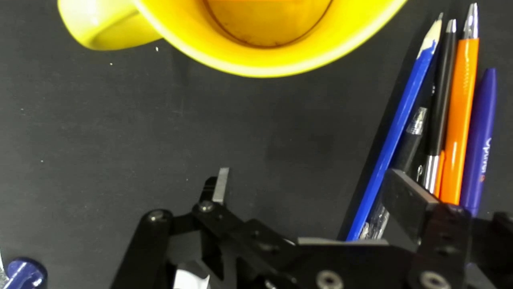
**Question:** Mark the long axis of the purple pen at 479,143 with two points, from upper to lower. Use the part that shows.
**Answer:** 490,68 and 468,215

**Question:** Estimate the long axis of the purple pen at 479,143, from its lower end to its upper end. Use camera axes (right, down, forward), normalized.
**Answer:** x=-0.06, y=-0.97, z=-0.25

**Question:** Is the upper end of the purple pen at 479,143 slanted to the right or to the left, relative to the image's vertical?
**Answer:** To the right.

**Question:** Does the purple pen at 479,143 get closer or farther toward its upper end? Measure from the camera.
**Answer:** Closer.

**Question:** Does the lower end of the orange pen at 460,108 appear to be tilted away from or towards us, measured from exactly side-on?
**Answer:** Away from us.

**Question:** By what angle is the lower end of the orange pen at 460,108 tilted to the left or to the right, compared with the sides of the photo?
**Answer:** To the left by 7°.

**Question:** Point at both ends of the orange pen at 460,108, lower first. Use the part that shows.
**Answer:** 449,203 and 473,3

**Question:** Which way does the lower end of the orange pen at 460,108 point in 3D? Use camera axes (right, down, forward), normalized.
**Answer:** x=0.10, y=0.95, z=0.30

